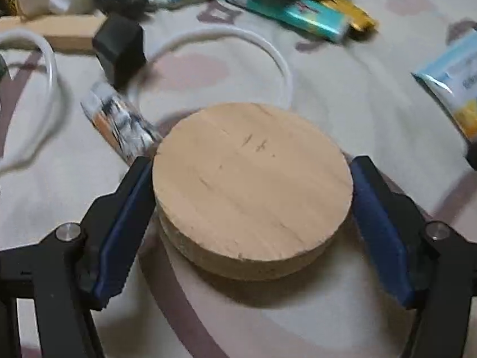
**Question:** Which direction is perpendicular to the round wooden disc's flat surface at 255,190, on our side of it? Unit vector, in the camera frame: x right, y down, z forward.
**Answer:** (0.03, -0.52, -0.85)

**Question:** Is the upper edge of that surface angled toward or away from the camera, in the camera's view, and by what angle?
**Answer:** away from the camera by 30 degrees

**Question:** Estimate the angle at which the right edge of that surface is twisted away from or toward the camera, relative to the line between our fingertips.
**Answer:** away from the camera by 3 degrees

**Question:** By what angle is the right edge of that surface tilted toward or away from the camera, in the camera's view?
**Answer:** away from the camera by 5 degrees

